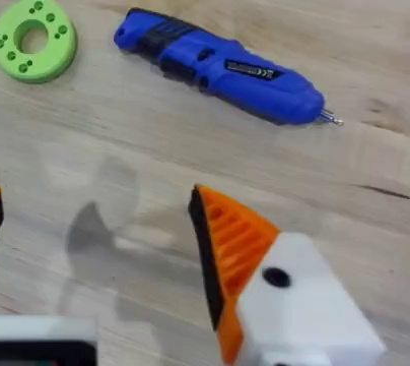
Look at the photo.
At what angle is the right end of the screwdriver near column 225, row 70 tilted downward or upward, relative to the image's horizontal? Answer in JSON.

{"direction": "down", "degrees": 25}

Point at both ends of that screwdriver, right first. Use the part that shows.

column 341, row 125 and column 120, row 21

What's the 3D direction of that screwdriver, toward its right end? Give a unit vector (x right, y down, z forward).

x=0.87, y=0.49, z=0.08

